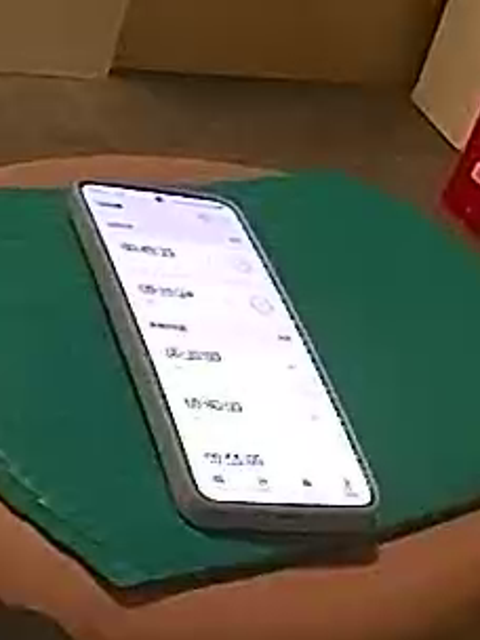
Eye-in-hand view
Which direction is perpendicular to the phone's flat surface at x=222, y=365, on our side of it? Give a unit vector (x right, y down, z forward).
(0.41, -0.76, -0.51)
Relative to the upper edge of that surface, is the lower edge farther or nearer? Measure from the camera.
nearer
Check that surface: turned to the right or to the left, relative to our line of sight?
to the right
